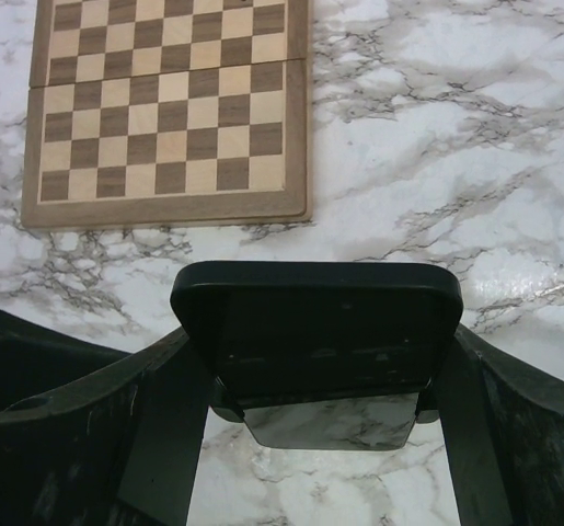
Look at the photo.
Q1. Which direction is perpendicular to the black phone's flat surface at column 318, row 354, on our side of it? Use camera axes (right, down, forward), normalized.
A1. [-0.08, 0.79, -0.61]

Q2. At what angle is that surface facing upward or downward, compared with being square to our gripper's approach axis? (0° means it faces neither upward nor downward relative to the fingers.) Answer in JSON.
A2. {"direction": "down", "degrees": 3}

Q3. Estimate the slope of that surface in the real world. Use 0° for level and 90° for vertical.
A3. 60°

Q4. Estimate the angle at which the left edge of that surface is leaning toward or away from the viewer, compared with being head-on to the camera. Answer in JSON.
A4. {"direction": "away", "degrees": 3}

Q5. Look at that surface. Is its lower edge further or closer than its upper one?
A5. further

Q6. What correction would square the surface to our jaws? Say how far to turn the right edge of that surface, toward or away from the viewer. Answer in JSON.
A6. {"turn": "none", "degrees": 0}

